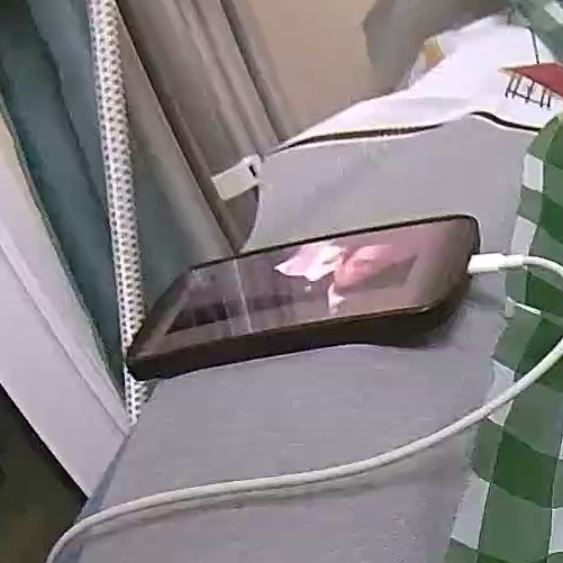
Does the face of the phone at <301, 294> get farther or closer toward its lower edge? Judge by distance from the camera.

Closer

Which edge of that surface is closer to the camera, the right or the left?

The right edge

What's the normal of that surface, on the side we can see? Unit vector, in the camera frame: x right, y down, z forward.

(-0.35, -0.82, -0.45)

